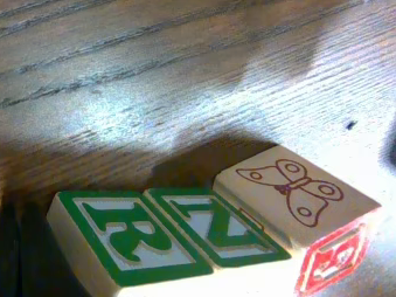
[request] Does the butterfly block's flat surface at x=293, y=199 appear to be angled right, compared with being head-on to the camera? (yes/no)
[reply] yes
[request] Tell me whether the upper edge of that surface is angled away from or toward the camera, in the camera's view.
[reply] away from the camera
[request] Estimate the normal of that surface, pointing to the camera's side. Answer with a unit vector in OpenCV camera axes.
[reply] (0.18, -0.74, -0.65)
